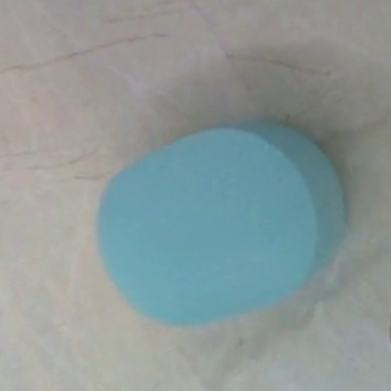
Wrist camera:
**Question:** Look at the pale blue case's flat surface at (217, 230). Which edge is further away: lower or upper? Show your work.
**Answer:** Normal (right, down, forward): (-0.51, 0.22, -0.83)
Result: lower

